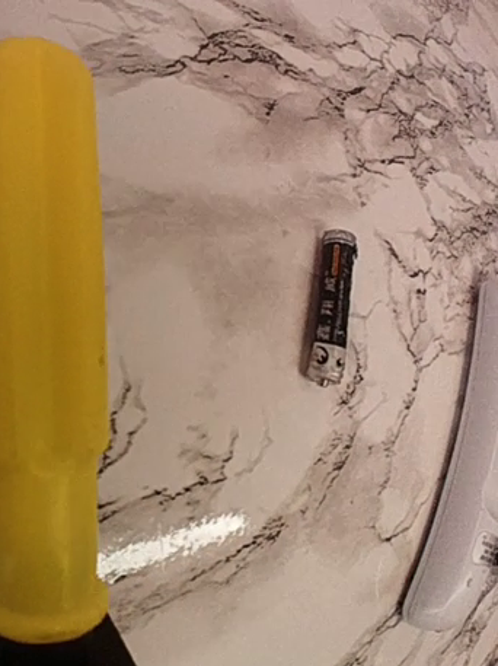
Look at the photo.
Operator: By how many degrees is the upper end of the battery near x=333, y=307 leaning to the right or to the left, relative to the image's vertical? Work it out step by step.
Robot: Ends: upper x=339, y=229; lower x=322, y=385
Result: to the right by 6 degrees
